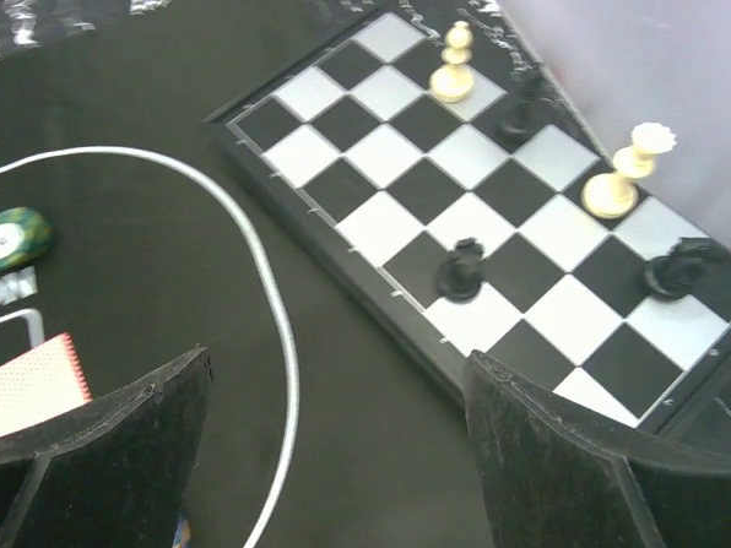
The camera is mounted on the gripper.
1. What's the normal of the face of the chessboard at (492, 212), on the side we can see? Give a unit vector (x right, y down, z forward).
x=-0.03, y=-0.42, z=-0.91
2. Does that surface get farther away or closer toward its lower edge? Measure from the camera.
closer
